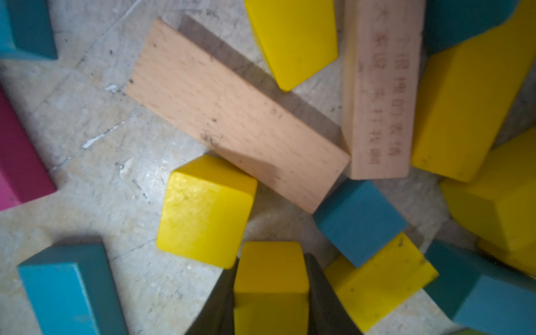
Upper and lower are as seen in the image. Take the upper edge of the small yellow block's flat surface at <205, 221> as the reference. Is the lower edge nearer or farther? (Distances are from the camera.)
Farther

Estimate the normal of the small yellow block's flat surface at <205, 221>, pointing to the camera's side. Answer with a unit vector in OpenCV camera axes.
x=-0.01, y=0.23, z=-0.97

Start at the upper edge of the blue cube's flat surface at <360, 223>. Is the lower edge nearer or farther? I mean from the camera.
Farther

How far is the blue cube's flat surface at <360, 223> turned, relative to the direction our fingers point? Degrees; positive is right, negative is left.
0

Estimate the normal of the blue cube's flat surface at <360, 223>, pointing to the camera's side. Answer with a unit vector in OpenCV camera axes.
x=-0.02, y=0.21, z=-0.98

